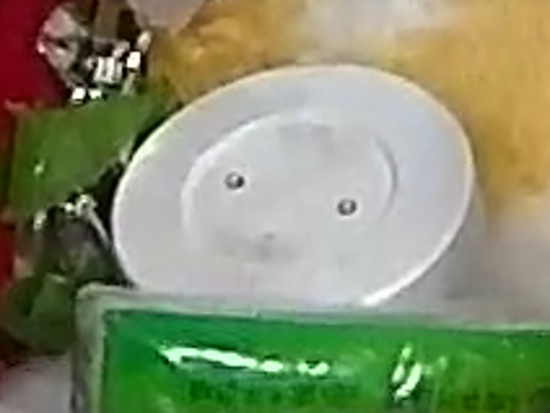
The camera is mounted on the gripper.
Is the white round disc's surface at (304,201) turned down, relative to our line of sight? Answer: No
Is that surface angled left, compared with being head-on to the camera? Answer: No
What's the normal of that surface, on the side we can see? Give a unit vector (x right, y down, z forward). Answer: x=0.25, y=-0.71, z=-0.66
